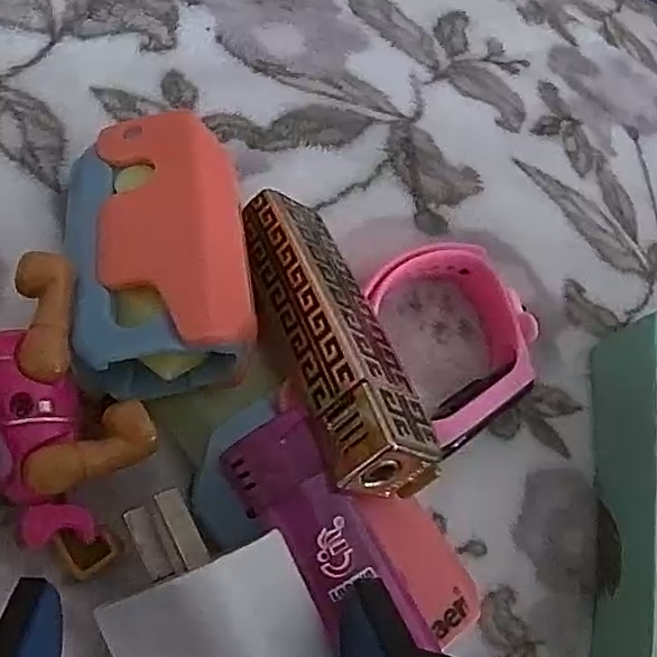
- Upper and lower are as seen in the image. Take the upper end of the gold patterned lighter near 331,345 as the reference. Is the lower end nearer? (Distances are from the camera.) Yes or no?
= Yes.
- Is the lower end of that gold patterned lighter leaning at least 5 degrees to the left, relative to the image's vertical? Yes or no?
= No.
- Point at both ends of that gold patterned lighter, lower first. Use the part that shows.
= 396,501 and 261,192
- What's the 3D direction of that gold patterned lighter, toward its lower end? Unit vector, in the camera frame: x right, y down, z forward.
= [0.33, 0.74, -0.59]
